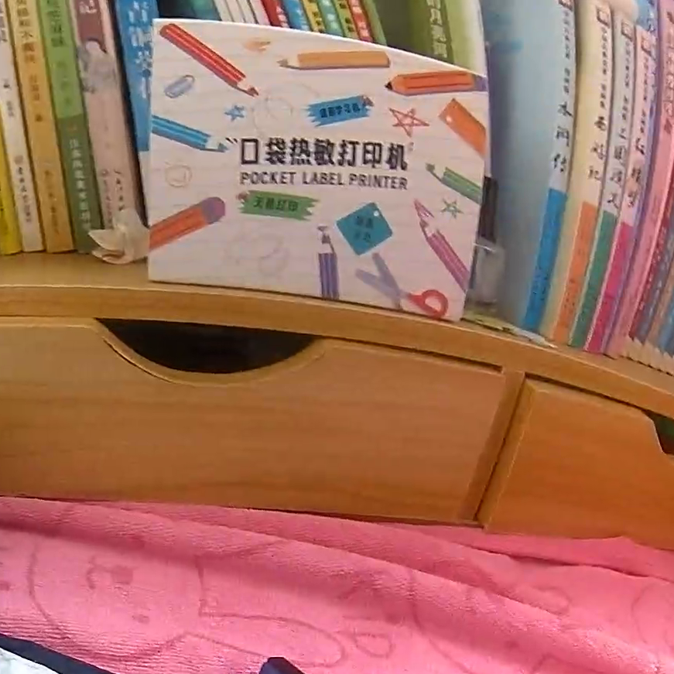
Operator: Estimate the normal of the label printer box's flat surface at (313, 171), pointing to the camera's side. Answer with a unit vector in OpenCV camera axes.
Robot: (0.20, 0.25, -0.95)
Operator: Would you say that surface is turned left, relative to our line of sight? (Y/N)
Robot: N
